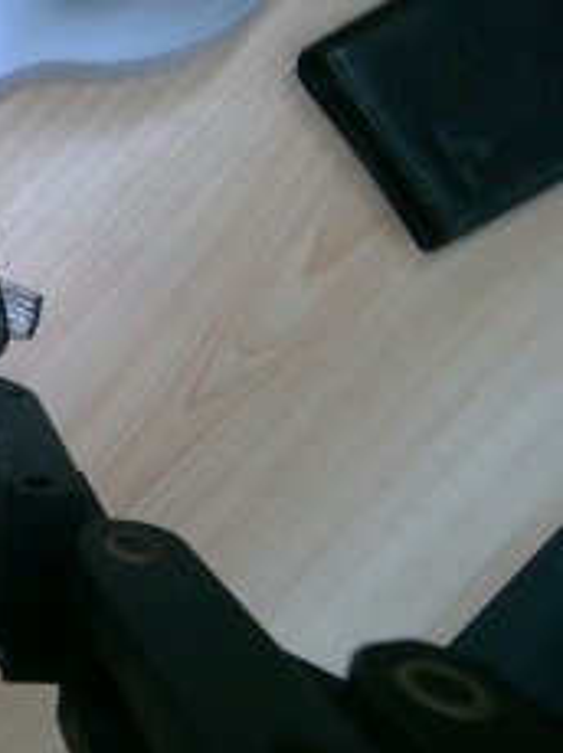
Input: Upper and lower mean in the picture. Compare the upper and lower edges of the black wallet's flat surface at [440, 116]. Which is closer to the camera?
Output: lower
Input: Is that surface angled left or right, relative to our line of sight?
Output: right
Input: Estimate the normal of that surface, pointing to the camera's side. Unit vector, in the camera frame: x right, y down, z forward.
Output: [0.42, -0.08, -0.90]
